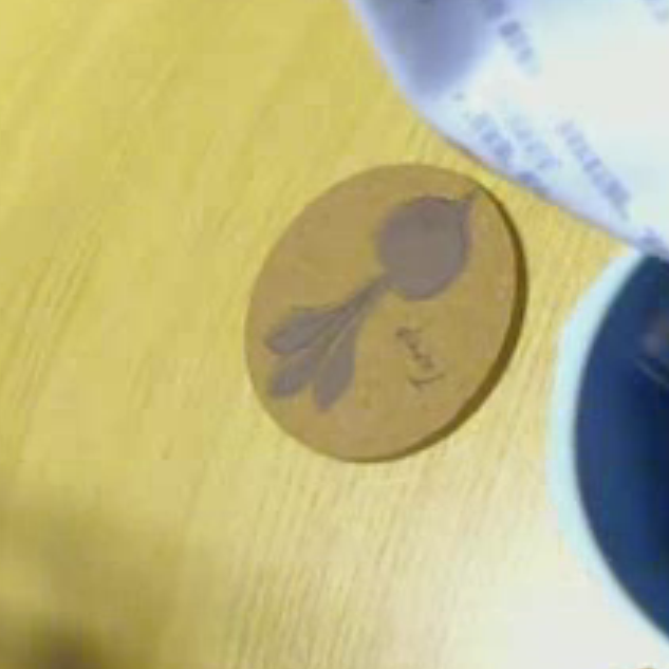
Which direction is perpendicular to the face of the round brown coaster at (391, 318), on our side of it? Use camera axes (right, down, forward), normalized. x=-0.58, y=-0.28, z=-0.76
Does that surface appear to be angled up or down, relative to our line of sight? up
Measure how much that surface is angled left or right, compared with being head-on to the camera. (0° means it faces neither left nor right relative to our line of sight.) 34 deg left
